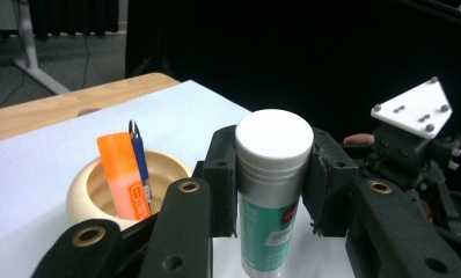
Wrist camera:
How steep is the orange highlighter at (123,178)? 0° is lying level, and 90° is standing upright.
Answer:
47°
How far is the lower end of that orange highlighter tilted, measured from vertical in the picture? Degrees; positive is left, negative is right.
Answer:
-15
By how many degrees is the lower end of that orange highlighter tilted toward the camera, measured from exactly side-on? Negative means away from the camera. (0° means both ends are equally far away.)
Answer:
-6
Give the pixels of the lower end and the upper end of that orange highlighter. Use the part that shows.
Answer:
(136,222) and (111,134)
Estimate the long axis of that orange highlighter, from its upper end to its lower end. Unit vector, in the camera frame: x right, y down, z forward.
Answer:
(0.23, 0.97, 0.06)
